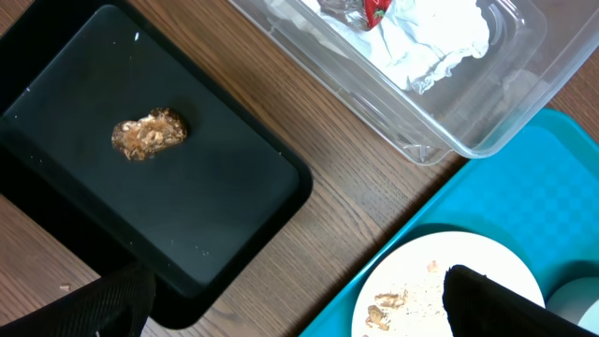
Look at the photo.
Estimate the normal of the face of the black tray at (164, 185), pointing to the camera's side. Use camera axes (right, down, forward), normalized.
x=0.04, y=0.03, z=-1.00
